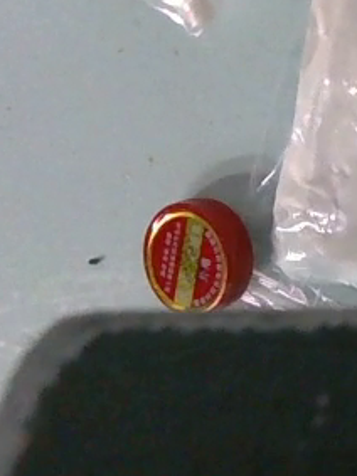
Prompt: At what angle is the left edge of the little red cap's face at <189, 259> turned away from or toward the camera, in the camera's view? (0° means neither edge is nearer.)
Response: away by 30 deg

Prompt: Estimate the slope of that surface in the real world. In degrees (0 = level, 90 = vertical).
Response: 6 deg

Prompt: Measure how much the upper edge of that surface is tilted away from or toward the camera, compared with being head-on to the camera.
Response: toward by 15 deg

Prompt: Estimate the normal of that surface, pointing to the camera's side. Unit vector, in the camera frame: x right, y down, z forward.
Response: [-0.50, 0.20, -0.84]

